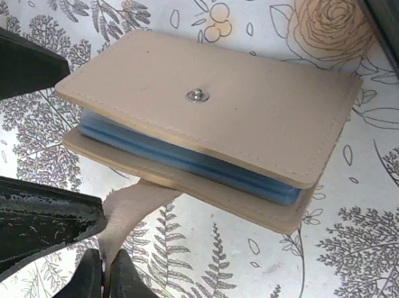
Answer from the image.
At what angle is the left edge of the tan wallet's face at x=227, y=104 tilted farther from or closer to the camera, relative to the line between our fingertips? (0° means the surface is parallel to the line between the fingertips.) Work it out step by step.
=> Normal (right, down, forward): [0.11, -0.77, -0.63]
Line between the fingertips: [0.98, 0.01, 0.21]
Result: 2 degrees farther.
